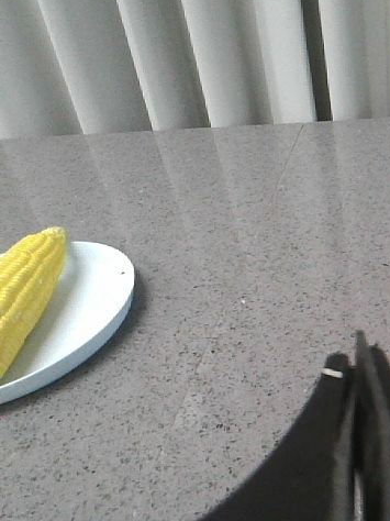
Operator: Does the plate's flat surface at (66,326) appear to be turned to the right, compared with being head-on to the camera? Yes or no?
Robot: no
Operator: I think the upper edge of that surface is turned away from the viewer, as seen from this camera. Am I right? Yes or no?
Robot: yes
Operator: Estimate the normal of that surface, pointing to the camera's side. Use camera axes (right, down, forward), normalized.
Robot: [-0.27, -0.84, -0.47]
